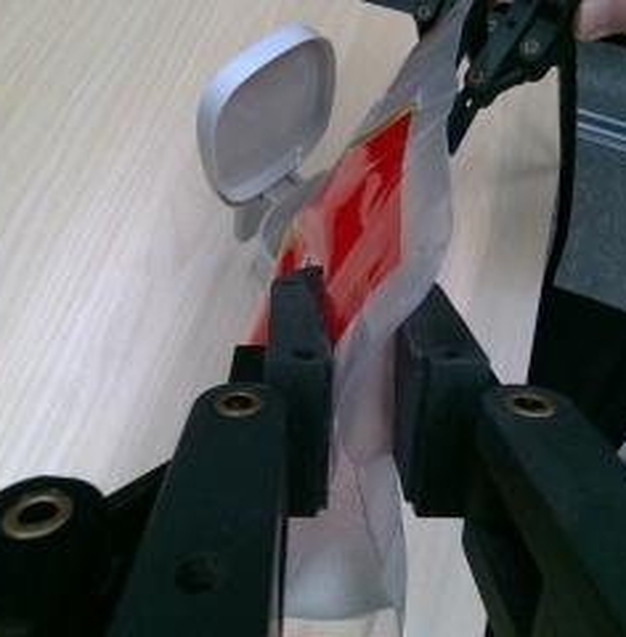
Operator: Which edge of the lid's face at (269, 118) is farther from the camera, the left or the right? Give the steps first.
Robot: Normal (right, down, forward): [0.67, 0.68, -0.30]
Result: Right
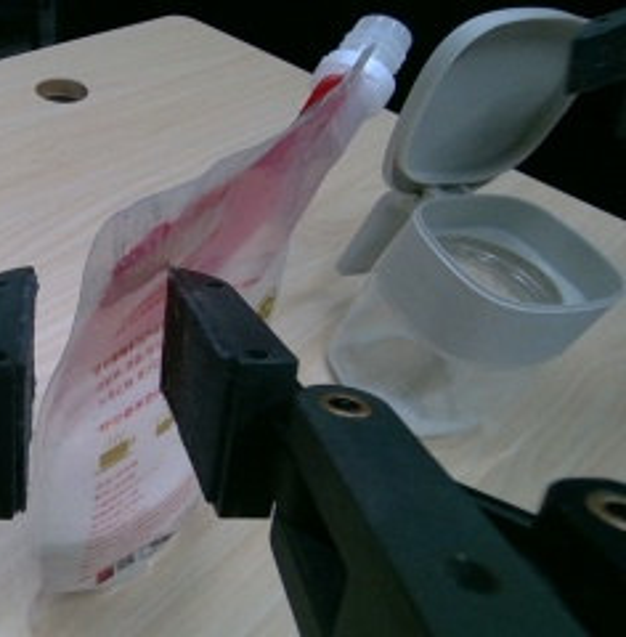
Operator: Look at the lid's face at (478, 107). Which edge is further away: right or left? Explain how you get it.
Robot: Normal (right, down, forward): [0.42, 0.69, -0.60]
Result: Right
